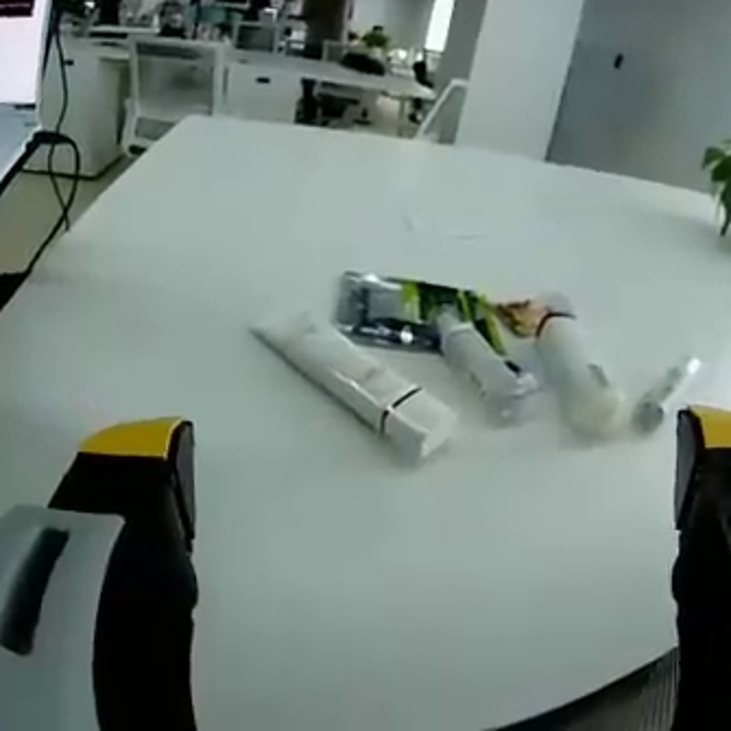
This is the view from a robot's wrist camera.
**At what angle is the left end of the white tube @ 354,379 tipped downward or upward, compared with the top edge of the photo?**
up by 37°

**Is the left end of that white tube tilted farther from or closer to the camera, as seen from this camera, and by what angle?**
farther by 39°

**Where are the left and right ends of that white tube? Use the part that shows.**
268,310 and 444,442

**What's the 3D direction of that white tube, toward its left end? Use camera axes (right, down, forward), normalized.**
[-0.65, -0.46, 0.60]

